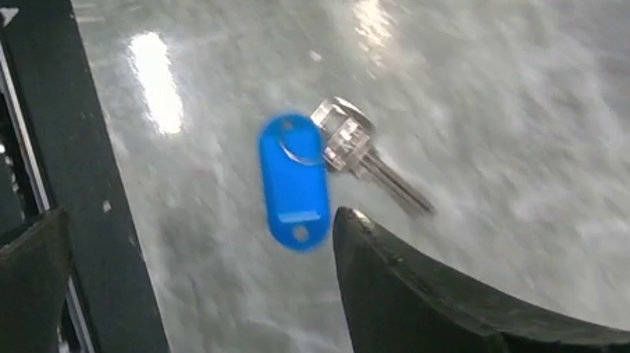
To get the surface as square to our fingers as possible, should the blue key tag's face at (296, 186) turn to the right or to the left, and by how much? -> turn it 8° right
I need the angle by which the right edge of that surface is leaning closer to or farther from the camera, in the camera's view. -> 1° farther
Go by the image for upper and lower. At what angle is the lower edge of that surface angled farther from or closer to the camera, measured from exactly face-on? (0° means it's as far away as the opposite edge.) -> 11° farther
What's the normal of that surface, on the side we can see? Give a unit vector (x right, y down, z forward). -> (0.05, 0.17, -0.98)
